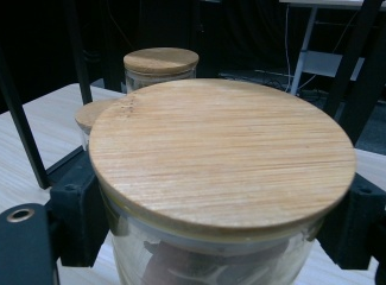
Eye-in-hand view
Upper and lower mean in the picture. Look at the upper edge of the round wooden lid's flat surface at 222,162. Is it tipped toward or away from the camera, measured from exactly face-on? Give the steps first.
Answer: Normal (right, down, forward): (0.06, -0.79, -0.61)
Result: away
